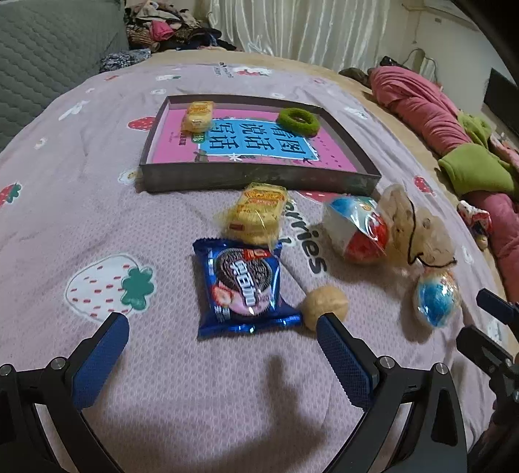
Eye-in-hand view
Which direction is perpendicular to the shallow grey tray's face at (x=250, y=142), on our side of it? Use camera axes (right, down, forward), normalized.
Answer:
x=0.19, y=-0.59, z=-0.78
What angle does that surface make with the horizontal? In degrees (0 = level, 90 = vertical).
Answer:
0 degrees
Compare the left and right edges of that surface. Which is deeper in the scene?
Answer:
right
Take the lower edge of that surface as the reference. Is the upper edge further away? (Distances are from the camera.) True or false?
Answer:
true
